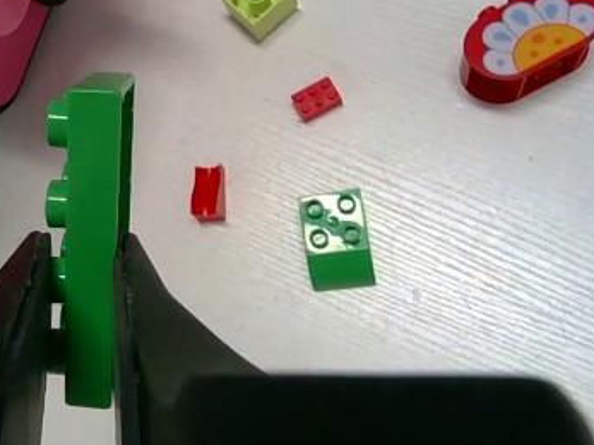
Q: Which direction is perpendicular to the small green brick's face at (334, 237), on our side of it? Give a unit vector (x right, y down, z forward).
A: (-0.16, -0.12, -0.98)
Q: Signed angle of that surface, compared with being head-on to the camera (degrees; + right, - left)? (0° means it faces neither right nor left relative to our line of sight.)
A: -6
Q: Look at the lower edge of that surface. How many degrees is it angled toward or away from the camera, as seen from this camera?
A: Toward the camera by 6 degrees
